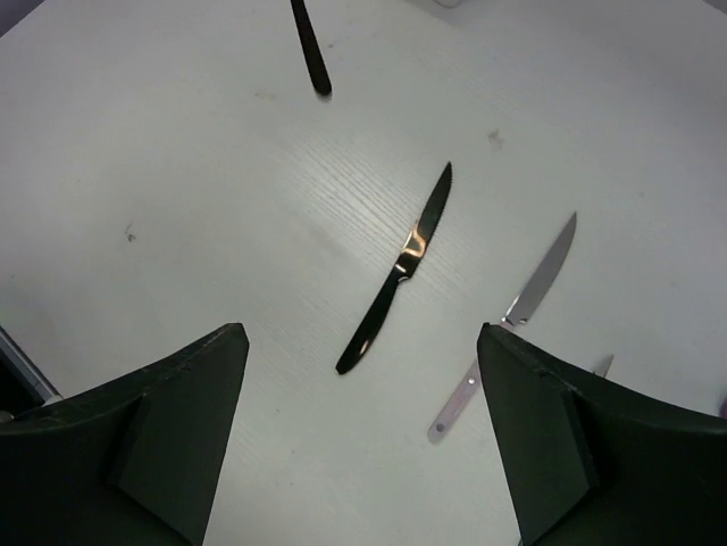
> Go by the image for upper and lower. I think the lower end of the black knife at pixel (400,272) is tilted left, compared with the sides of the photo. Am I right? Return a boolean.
true
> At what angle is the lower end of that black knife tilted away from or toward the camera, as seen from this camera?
14° toward the camera
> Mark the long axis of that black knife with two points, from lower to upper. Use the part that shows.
(343,376) and (458,167)
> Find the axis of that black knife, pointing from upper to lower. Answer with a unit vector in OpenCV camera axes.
(-0.49, 0.85, -0.19)
